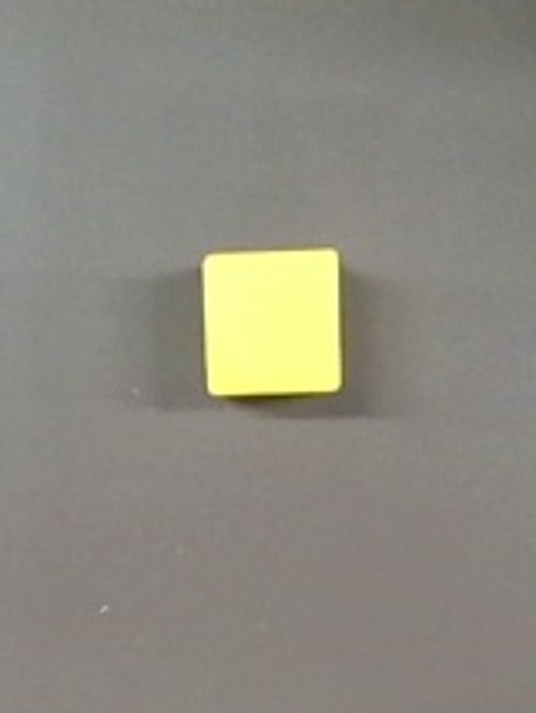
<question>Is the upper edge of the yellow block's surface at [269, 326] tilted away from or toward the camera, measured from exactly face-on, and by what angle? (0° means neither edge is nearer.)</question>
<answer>Toward the camera by 2 degrees</answer>
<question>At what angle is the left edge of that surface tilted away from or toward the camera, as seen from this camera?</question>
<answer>Toward the camera by 1 degree</answer>
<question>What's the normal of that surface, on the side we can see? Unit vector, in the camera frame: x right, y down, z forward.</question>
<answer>[0.01, 0.05, -1.00]</answer>
